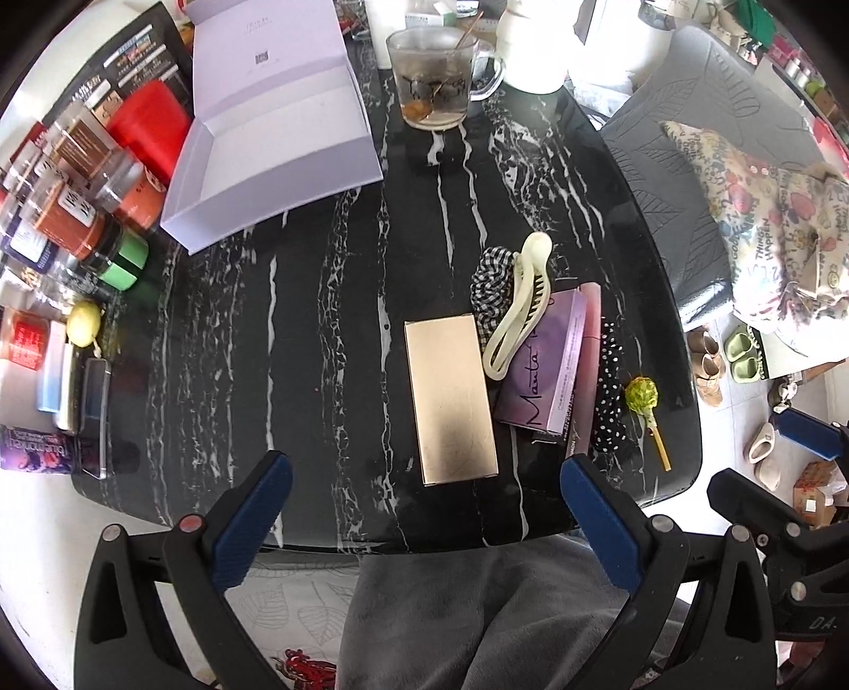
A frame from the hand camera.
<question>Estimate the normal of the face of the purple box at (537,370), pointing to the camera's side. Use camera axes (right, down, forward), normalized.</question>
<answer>x=-0.83, y=-0.34, z=-0.44</answer>
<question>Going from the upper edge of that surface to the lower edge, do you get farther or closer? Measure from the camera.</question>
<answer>Closer.</answer>
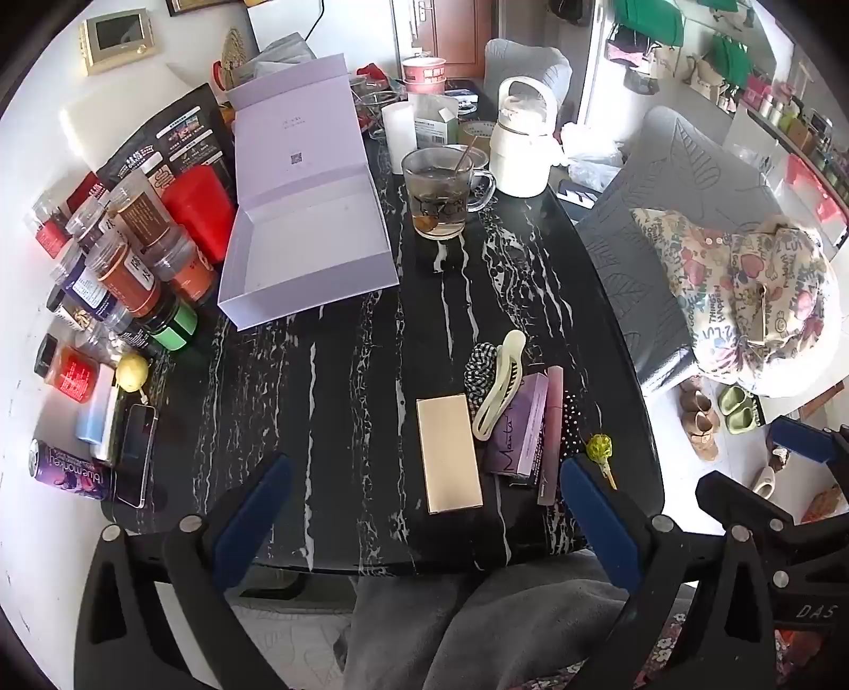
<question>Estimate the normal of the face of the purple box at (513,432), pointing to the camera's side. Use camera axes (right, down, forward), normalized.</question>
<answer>x=-0.84, y=-0.43, z=-0.33</answer>
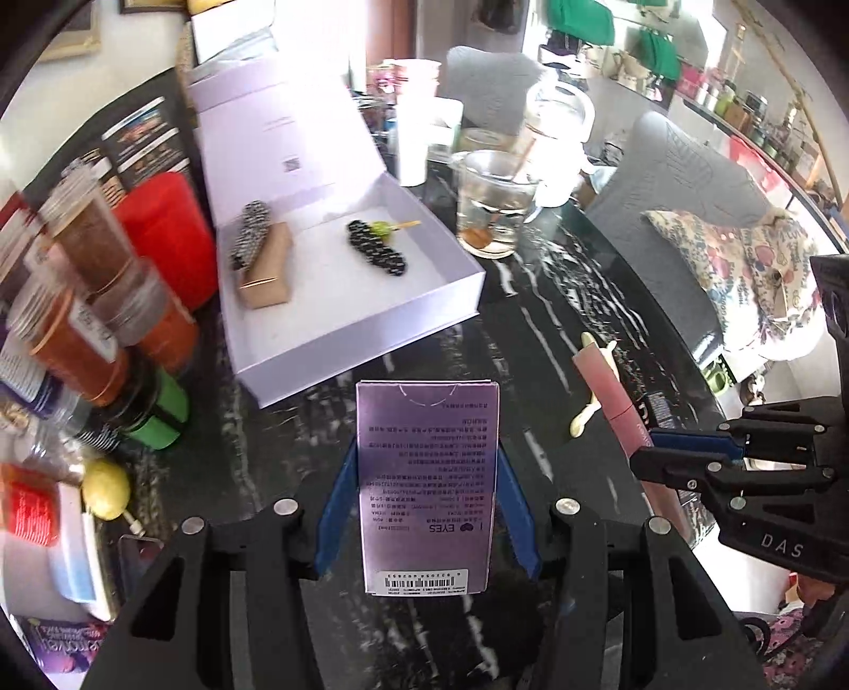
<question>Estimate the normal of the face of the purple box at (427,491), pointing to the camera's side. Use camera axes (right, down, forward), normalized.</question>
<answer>x=0.03, y=-0.10, z=-0.99</answer>
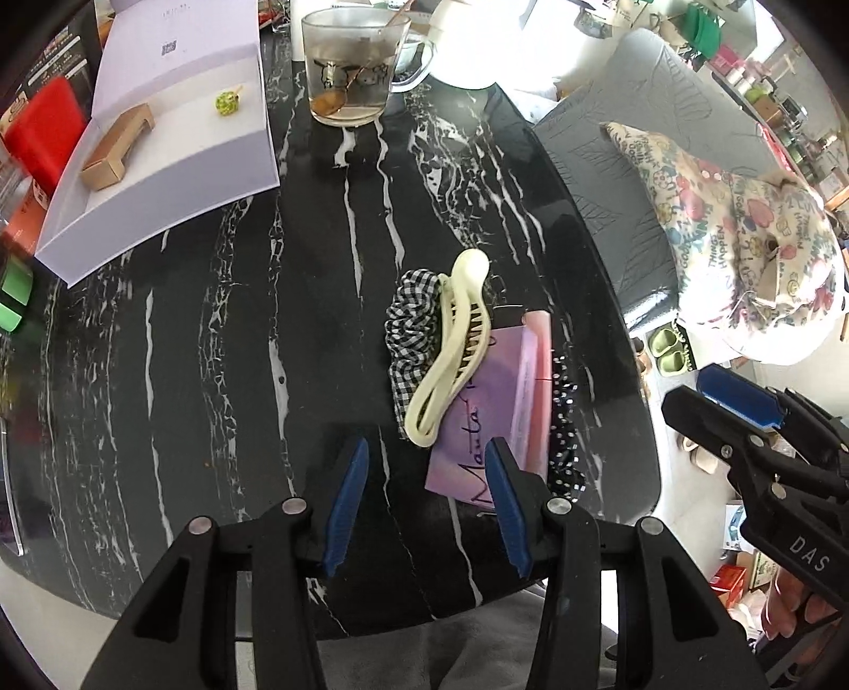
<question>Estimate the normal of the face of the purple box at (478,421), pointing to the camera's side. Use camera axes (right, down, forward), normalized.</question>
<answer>x=-0.67, y=-0.29, z=-0.68</answer>
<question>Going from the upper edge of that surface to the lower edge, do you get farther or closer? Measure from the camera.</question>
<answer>Closer.</answer>
